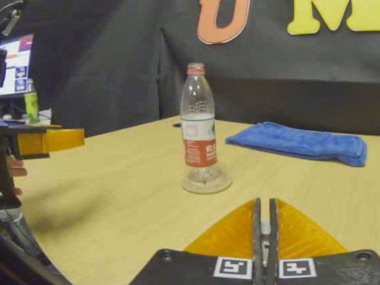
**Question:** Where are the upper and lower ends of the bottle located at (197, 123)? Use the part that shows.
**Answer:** (194, 62) and (204, 183)

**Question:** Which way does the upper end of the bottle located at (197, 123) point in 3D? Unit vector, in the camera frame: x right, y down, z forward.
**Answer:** (-0.08, -0.99, -0.13)

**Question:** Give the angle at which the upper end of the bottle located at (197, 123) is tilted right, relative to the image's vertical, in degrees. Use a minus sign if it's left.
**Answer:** -5

